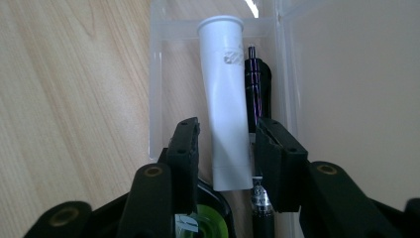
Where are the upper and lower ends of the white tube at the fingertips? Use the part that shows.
(219, 15) and (235, 189)
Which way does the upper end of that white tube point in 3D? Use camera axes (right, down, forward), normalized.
[-0.08, -0.99, 0.09]
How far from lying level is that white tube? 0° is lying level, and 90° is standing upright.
1°.
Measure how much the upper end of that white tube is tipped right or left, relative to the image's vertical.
5° left.
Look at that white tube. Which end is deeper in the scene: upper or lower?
The upper end.
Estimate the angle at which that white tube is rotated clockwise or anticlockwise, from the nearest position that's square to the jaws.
5° anticlockwise.
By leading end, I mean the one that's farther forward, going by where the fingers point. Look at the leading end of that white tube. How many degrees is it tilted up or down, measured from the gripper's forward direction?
67° up.
